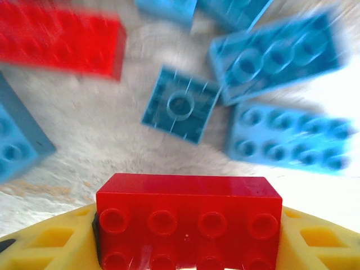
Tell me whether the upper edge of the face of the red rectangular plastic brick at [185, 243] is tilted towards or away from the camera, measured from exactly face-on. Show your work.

Normal (right, down, forward): (-0.07, 0.08, -0.99)
Result: towards the camera

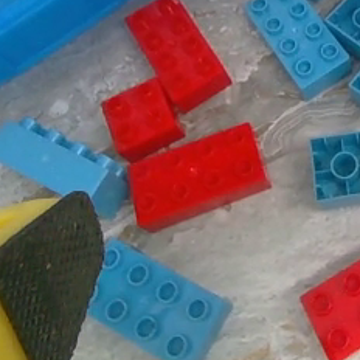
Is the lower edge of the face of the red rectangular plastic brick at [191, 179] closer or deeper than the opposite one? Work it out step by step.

Normal (right, down, forward): (-0.28, -0.24, -0.93)
Result: closer

